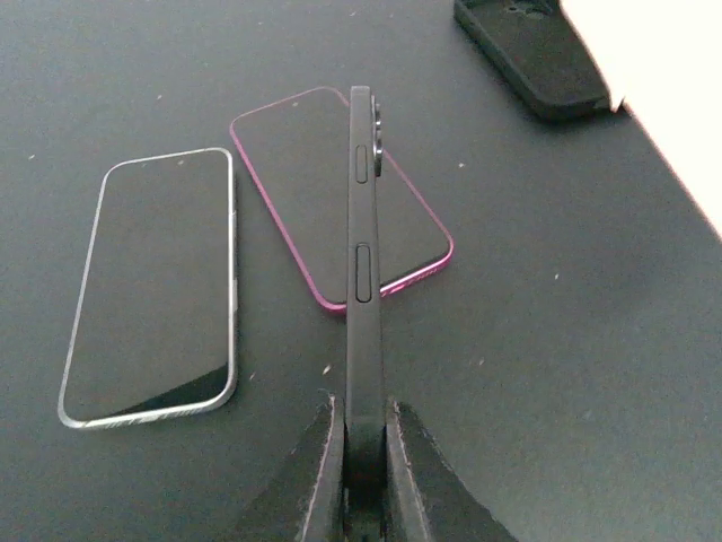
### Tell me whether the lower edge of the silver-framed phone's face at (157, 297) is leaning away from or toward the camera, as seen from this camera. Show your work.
Normal (right, down, forward): [-0.04, -0.53, -0.85]
Result: toward the camera

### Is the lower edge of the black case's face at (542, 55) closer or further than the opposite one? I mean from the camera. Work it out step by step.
Normal (right, down, forward): [-0.03, -0.56, -0.83]
Result: closer

